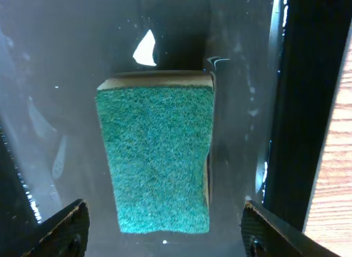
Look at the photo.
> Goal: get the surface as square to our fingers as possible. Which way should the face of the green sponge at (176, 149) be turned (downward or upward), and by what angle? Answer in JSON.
{"turn": "none", "degrees": 0}
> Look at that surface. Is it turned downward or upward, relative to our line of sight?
Down.
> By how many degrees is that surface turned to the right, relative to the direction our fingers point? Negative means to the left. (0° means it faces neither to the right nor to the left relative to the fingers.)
-8
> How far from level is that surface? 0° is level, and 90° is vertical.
6 degrees.
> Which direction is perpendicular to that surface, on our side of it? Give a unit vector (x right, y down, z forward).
x=-0.10, y=0.42, z=-0.90
